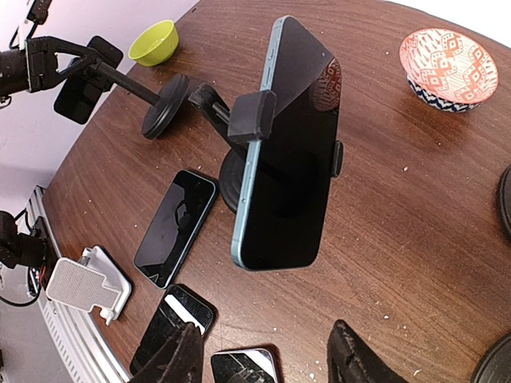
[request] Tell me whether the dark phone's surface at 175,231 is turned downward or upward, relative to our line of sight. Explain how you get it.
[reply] Normal (right, down, forward): x=-0.37, y=-0.32, z=-0.87
Result: Up
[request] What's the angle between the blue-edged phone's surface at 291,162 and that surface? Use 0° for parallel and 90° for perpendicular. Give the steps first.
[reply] Normal (right, down, forward): x=0.70, y=0.09, z=-0.71
Other normal: x=-0.37, y=-0.32, z=-0.87
Result: 70 degrees
